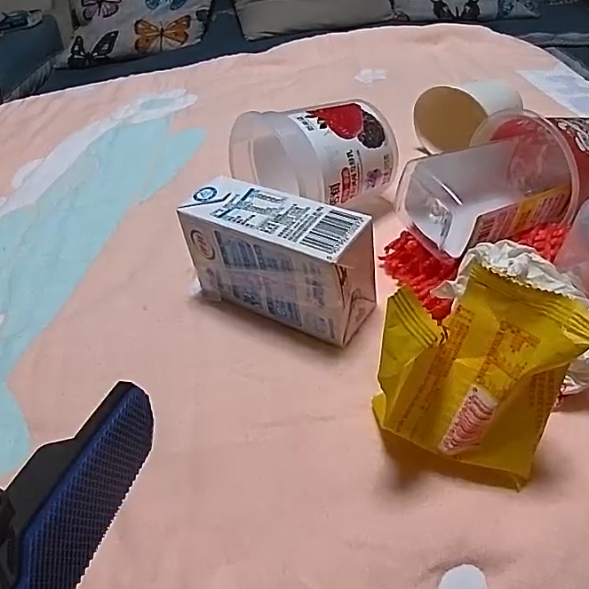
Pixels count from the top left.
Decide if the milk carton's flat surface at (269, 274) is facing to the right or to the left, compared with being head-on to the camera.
To the left
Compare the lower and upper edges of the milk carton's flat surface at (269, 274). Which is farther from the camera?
The lower edge
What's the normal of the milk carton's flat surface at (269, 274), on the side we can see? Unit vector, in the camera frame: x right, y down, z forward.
(-0.56, 0.62, -0.55)
